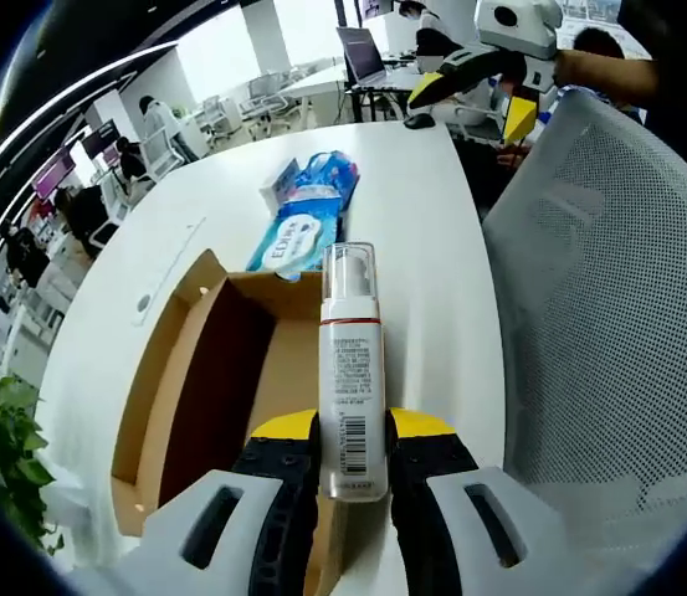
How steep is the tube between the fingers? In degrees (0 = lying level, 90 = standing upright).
11 degrees
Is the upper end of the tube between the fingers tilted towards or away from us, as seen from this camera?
away from us
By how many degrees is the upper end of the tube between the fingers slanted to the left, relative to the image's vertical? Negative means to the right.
1
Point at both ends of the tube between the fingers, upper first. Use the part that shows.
column 348, row 242 and column 353, row 501
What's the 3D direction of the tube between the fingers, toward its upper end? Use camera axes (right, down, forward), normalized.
(0.00, -0.91, 0.41)
